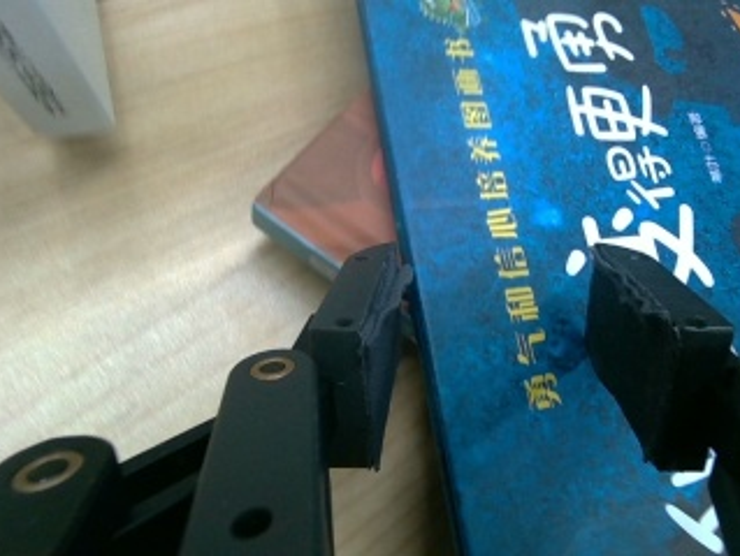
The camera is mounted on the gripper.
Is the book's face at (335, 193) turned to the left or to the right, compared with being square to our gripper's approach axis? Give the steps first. Normal (right, down, forward): (0.15, -0.31, -0.94)
Fingers: (0.14, -0.30, 0.94)
Result: To the right.
